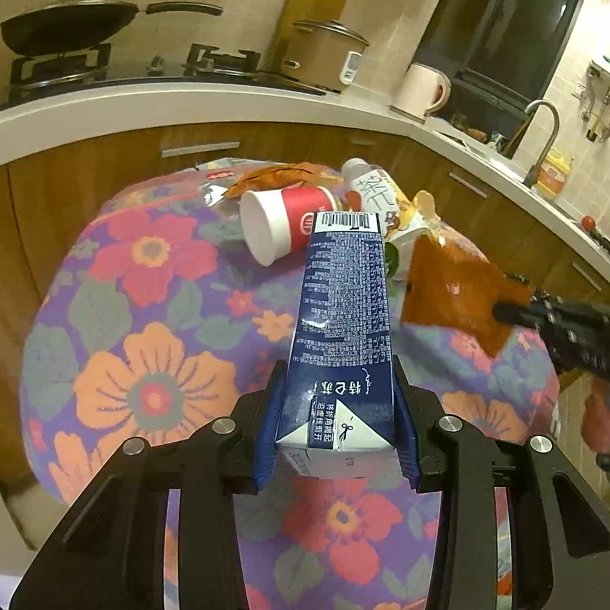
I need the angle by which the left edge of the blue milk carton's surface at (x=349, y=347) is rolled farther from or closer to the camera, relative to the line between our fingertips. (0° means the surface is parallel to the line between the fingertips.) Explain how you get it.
Normal (right, down, forward): [-0.12, -0.62, -0.78]
Line between the fingertips: [1.00, 0.01, -0.10]
Result: 3° farther.
